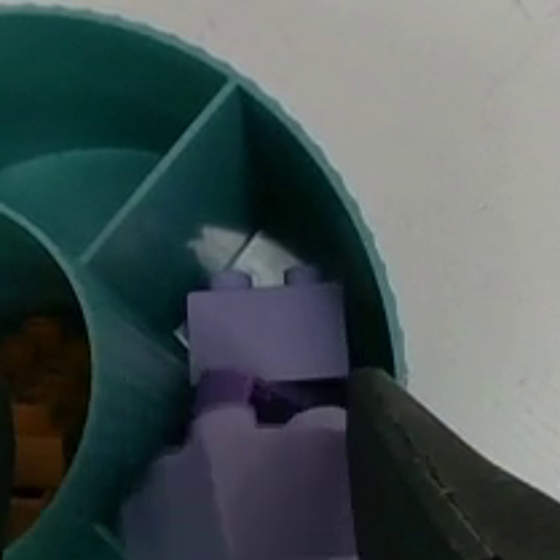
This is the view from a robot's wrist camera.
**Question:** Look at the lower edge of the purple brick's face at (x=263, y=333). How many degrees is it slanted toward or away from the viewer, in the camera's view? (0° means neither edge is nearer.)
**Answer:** 11° toward the viewer

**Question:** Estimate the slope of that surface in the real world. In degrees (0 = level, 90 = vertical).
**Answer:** 12°

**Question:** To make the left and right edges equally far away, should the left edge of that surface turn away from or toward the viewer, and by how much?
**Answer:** turn it 5° away from the viewer

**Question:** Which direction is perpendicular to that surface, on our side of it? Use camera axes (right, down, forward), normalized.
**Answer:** [0.10, -0.24, -0.97]

